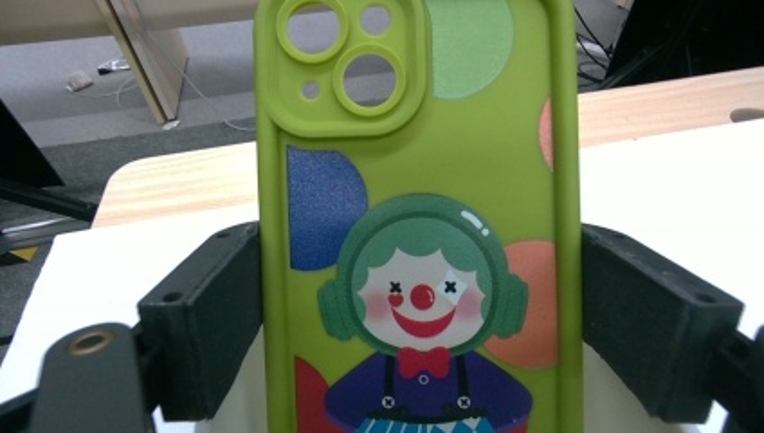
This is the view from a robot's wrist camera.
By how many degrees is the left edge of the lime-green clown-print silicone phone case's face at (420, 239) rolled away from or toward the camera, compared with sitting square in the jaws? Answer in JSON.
{"direction": "away", "degrees": 1}
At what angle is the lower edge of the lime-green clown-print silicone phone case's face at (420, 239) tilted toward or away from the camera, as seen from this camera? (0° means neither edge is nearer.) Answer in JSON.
{"direction": "away", "degrees": 4}
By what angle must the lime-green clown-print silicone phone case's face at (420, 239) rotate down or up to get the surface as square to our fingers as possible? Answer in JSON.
{"turn": "down", "degrees": 16}
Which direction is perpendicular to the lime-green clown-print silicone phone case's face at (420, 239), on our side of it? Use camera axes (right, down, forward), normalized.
x=-0.02, y=0.02, z=-1.00
